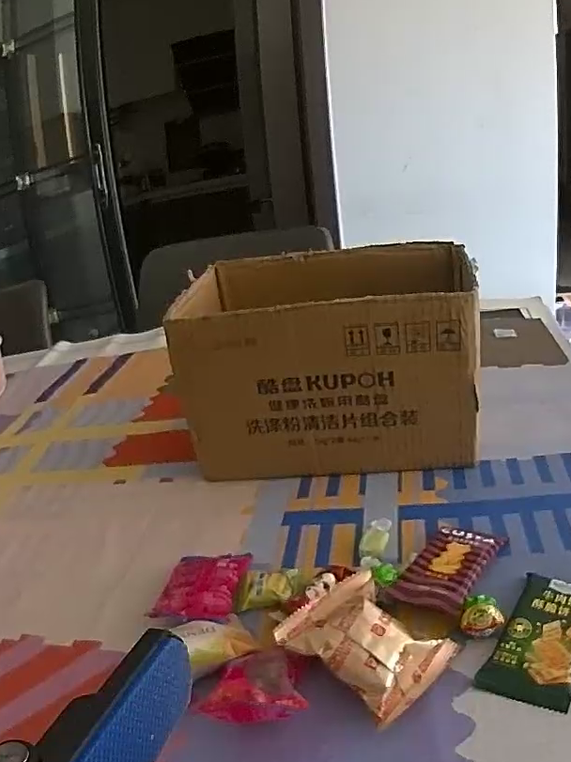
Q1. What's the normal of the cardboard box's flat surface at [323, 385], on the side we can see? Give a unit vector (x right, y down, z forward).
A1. x=-0.18, y=0.49, z=-0.86

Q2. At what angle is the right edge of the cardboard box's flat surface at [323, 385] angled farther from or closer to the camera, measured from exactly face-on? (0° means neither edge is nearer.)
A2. 8 deg closer

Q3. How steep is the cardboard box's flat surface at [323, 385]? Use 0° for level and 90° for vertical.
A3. 86 deg

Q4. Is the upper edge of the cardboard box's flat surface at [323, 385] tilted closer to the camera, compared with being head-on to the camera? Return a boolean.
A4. true

